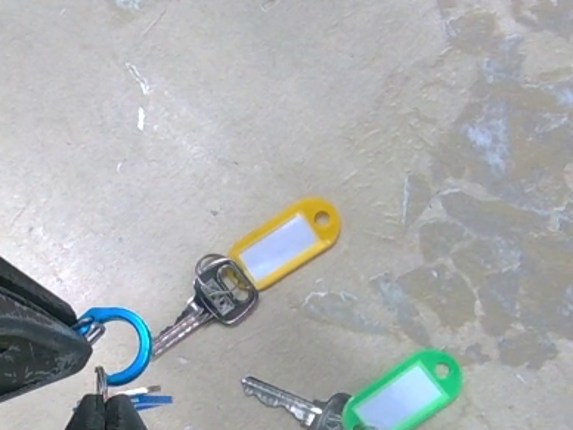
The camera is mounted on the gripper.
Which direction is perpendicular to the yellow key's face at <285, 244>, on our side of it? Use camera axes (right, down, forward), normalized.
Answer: (0.13, -0.22, -0.97)
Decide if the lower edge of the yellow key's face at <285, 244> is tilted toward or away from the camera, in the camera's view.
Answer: Toward.
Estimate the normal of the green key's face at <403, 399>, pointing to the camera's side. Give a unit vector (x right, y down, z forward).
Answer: (0.13, -0.31, -0.94)
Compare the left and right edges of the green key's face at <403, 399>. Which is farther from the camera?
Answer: Right.
